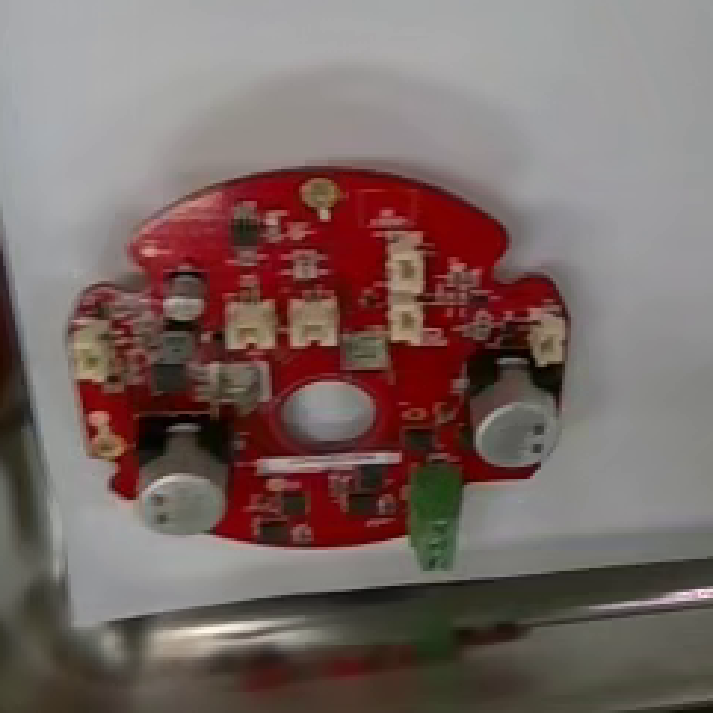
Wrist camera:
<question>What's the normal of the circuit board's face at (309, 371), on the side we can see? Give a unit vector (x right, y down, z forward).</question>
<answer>(0.06, 0.61, -0.79)</answer>
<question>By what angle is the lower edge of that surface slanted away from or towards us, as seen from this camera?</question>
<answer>away by 38 degrees</answer>
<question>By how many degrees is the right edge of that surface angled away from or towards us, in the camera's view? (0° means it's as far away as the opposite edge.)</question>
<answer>away by 2 degrees</answer>
